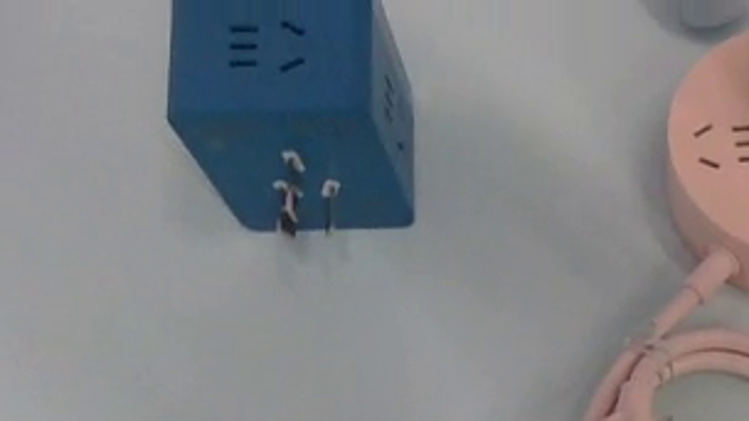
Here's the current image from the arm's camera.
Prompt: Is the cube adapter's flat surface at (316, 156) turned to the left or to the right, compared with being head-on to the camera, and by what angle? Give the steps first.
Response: Normal (right, down, forward): x=-0.05, y=0.78, z=-0.62
Result: left by 7°

